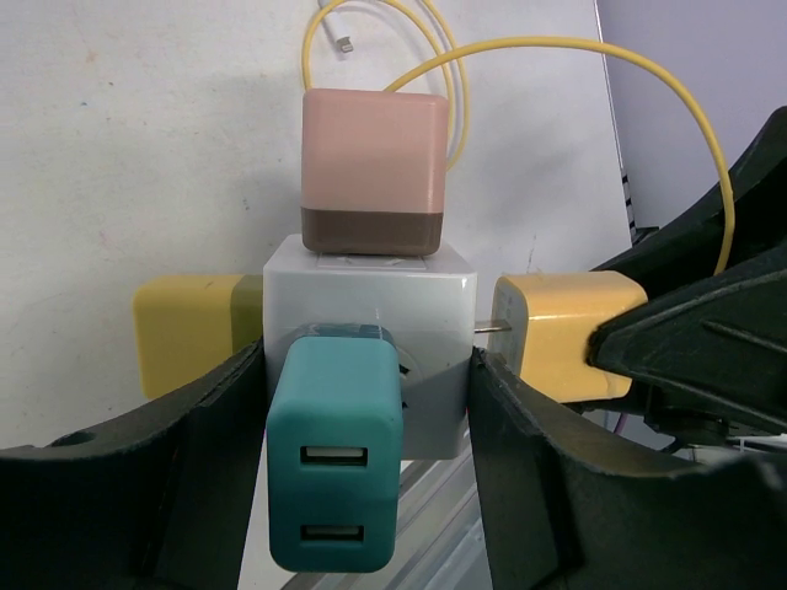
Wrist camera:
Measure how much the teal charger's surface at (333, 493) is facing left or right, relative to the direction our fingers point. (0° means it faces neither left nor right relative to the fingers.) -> right by 4°
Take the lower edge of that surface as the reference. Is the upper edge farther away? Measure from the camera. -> no
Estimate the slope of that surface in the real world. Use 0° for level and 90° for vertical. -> 44°
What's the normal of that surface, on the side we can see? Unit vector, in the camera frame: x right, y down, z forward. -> x=0.04, y=0.28, z=-0.96
